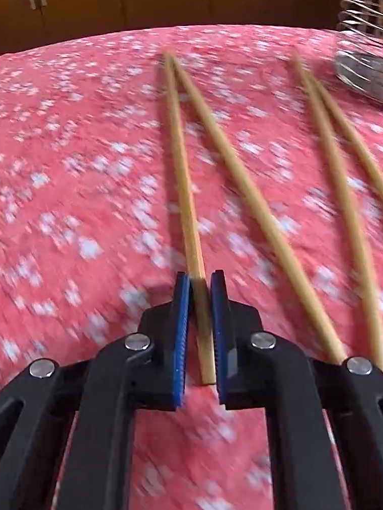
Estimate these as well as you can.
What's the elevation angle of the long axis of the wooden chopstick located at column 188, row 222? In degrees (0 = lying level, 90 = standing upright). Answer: 0 degrees
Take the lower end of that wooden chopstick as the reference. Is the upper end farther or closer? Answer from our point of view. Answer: farther
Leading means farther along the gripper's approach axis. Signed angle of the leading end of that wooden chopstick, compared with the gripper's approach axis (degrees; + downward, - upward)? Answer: -37
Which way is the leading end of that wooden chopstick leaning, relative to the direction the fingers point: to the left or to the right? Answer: to the left
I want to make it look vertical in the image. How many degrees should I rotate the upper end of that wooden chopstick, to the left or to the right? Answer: turn it to the right by 8 degrees
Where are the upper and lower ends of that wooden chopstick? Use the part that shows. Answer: column 167, row 60 and column 213, row 383
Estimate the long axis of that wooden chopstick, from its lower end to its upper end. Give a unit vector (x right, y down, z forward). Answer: [-0.12, -0.87, 0.47]
